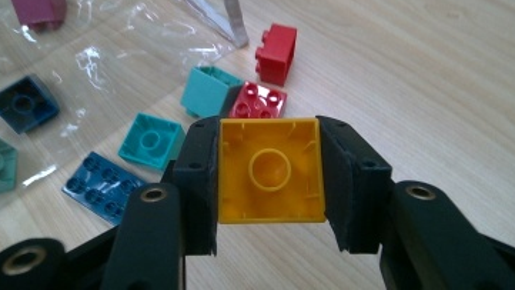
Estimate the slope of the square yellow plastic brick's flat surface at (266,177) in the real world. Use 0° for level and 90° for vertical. 14 deg
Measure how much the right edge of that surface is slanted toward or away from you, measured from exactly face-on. Away from me by 5 deg
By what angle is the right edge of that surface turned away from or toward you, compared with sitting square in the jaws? 0 deg
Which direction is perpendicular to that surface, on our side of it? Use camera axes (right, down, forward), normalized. [0.05, -0.15, -0.99]
